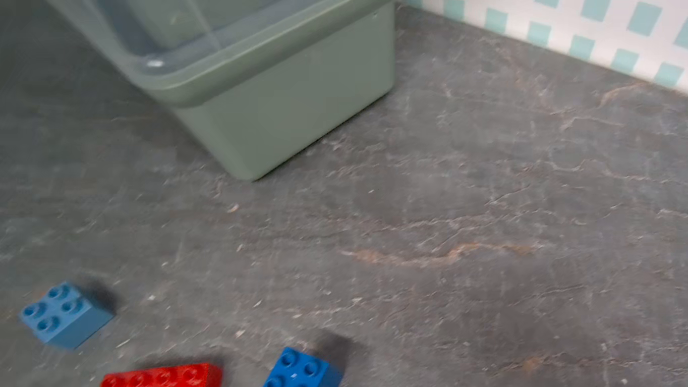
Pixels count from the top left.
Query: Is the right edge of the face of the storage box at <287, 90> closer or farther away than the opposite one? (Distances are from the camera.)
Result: farther away
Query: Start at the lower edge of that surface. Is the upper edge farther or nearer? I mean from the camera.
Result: nearer
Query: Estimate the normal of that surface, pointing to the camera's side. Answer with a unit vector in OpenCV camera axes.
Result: (0.62, 0.61, -0.49)
